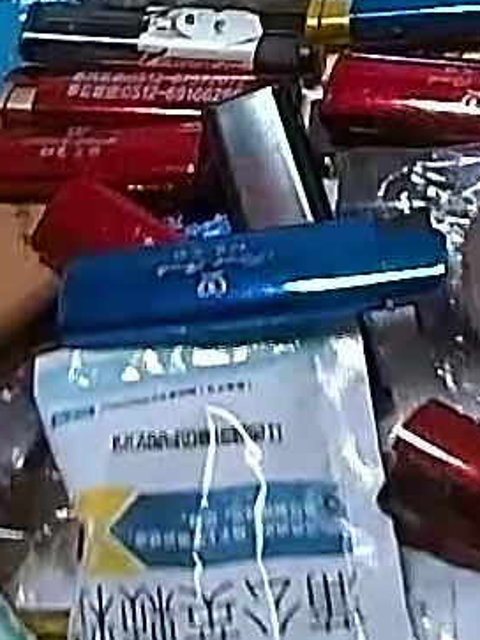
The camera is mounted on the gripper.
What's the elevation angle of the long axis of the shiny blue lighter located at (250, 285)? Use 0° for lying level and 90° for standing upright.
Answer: 2°
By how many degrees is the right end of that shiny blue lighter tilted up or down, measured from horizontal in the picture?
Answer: 8° up
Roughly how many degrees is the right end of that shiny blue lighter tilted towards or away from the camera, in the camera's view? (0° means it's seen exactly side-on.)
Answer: 13° towards
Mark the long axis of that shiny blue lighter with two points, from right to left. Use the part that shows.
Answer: (446, 254) and (54, 311)
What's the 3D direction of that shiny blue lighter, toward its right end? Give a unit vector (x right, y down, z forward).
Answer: x=0.96, y=-0.14, z=-0.24
